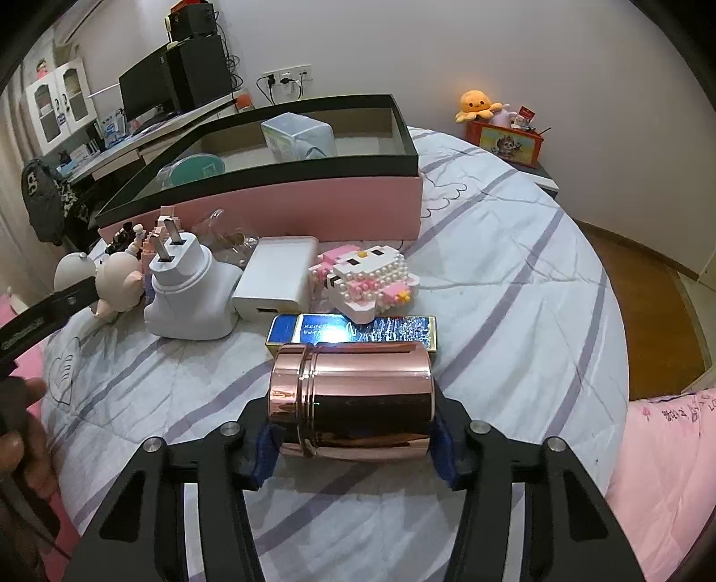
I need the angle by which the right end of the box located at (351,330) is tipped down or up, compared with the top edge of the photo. 0 degrees
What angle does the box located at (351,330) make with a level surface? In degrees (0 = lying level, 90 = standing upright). 2 degrees
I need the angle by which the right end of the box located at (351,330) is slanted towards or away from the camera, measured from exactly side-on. 8 degrees towards
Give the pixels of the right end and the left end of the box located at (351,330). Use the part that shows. (436,330) and (265,329)
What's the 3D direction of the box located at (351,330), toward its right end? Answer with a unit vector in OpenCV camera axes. (0.99, -0.01, -0.11)
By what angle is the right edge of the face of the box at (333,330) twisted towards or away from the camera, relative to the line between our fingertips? 6 degrees towards
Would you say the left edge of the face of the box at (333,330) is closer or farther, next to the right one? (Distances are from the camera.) Farther
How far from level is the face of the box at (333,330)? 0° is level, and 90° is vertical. 2 degrees
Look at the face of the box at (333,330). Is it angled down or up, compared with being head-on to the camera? Up
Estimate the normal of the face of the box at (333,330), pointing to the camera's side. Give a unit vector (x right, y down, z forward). (-0.09, -0.64, -0.76)
